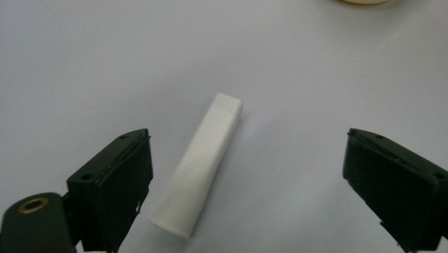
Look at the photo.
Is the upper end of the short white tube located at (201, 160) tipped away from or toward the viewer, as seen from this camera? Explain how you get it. Ends: upper (231, 95); lower (168, 232)
Axis, lower to upper (right, down, forward): (0.36, -0.82, 0.44)
Result: away
